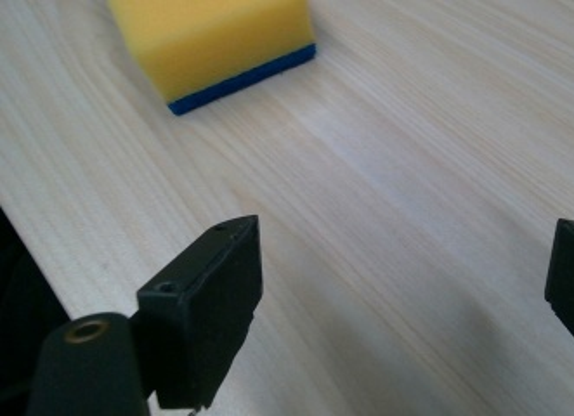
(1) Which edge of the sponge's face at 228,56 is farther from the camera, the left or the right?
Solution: the right edge
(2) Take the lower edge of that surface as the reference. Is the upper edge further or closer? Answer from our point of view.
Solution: closer
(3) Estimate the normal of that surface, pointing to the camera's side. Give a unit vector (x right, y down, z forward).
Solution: (0.42, 0.76, -0.49)
